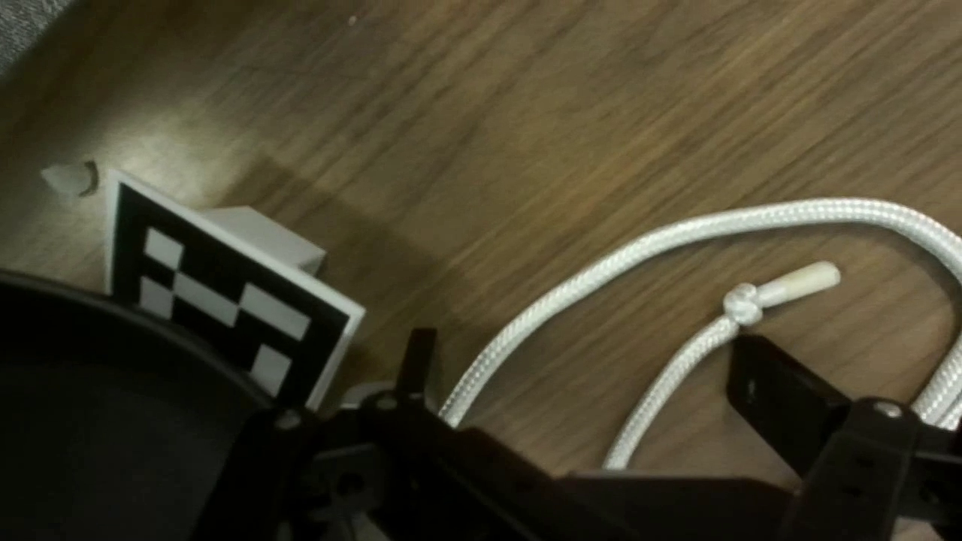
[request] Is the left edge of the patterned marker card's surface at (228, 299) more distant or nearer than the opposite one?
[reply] more distant
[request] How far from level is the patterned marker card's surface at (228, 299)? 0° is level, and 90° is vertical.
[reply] 19°
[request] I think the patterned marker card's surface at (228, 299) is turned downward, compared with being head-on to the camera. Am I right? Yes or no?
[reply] yes
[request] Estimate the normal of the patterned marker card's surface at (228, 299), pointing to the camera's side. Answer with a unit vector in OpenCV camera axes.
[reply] (-0.23, 0.46, -0.85)
